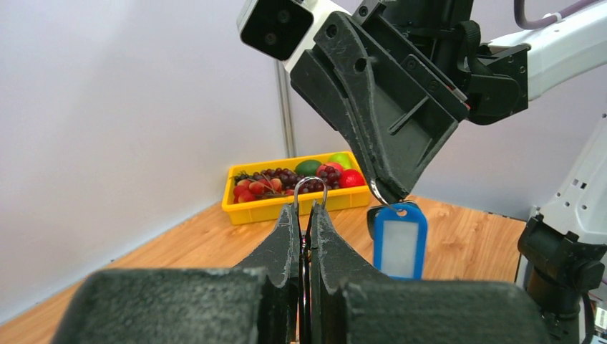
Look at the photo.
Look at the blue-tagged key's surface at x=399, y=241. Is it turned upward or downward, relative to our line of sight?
down
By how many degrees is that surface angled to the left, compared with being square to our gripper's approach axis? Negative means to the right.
18
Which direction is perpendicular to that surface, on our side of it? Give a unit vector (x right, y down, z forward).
(-0.26, 0.21, -0.94)
